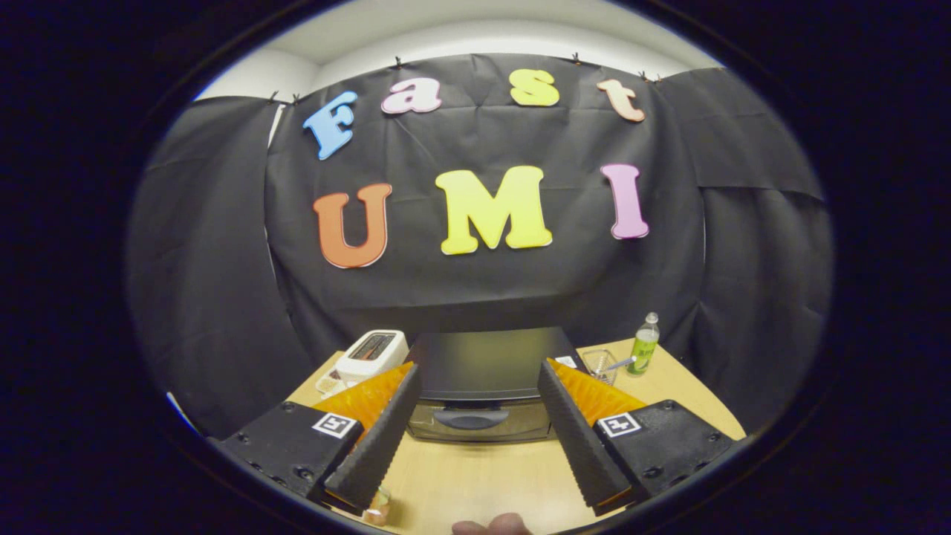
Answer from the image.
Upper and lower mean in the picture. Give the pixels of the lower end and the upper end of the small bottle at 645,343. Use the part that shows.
635,374 and 652,312
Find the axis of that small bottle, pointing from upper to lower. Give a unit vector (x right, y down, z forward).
(-0.03, 1.00, 0.06)
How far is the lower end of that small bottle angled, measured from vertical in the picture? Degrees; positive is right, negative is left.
-15
